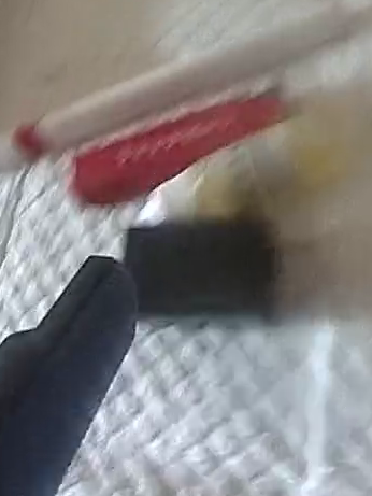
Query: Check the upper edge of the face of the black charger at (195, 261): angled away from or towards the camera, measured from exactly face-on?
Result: away
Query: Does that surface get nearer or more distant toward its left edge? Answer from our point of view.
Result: more distant
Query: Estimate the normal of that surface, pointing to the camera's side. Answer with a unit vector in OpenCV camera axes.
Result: (-0.42, -0.38, -0.82)
